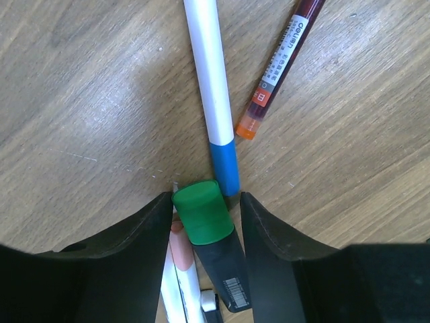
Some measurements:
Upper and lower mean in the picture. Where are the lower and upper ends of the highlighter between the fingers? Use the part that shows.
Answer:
(243, 311) and (192, 183)
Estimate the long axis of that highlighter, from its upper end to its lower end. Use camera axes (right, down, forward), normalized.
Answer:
[0.32, 0.89, 0.31]
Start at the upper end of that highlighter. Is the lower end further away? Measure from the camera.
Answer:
yes
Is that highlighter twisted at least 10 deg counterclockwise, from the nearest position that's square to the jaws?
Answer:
yes
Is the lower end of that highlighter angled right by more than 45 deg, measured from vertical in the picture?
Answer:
no
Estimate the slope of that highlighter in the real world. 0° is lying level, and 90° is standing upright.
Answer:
7 deg
